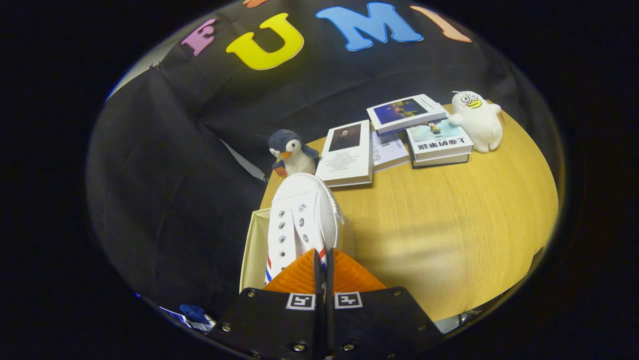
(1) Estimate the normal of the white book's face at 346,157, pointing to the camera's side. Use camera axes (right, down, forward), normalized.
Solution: [-0.51, -0.56, -0.66]
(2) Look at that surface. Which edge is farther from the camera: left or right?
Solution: Left.
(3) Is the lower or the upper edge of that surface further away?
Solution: Upper.
